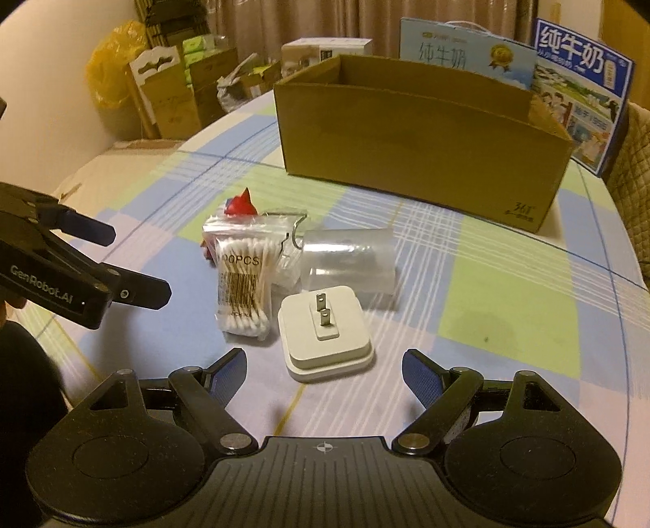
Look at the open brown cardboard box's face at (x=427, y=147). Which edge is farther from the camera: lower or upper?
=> Lower.
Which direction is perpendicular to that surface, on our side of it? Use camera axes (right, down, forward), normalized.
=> [-0.37, 0.72, -0.59]
